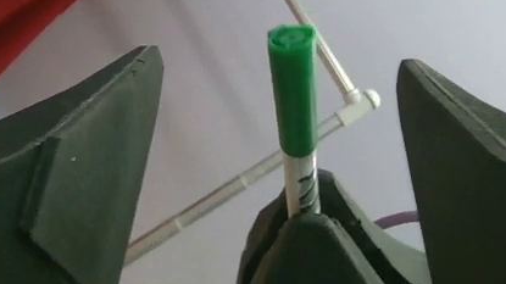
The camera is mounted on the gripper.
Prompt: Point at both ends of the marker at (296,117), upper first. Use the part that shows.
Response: (289,25) and (304,215)

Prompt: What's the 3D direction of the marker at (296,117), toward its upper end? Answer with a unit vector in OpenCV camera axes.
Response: [-0.11, -0.64, -0.76]

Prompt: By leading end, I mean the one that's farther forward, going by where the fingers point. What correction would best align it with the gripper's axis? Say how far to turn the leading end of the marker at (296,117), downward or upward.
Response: turn it 75° down

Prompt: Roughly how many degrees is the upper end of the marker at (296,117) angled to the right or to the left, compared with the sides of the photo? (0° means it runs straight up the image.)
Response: 4° left

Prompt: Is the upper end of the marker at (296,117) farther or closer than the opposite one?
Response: closer

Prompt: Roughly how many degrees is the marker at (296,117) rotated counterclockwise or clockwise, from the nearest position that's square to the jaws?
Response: 5° CCW

